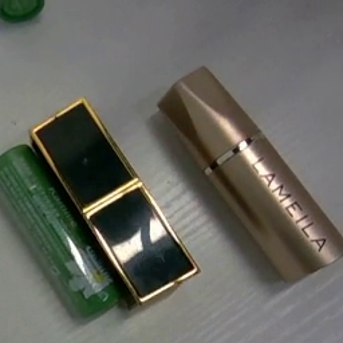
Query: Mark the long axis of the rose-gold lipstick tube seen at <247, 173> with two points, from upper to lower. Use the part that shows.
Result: <178, 81> and <319, 269>
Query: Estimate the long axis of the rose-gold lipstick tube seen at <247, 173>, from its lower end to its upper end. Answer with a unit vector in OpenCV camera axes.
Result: [-0.57, -0.81, 0.14]
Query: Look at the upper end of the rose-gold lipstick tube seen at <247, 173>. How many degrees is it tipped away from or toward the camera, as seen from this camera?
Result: 4 deg away from the camera
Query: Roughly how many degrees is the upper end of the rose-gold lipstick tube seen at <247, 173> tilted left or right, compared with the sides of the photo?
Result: 37 deg left
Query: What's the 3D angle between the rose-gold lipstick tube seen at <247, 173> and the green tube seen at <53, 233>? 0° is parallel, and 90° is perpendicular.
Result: 1 deg
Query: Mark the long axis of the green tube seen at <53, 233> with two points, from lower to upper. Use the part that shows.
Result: <102, 312> and <2, 154>
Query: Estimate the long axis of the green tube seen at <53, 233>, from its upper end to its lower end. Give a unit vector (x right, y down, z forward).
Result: [0.55, 0.82, -0.15]
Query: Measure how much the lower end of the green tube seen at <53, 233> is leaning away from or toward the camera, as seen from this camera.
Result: 10 deg toward the camera
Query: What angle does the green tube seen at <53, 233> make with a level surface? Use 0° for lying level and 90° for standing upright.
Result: 1 deg
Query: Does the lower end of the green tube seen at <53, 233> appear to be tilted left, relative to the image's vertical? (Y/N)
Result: N
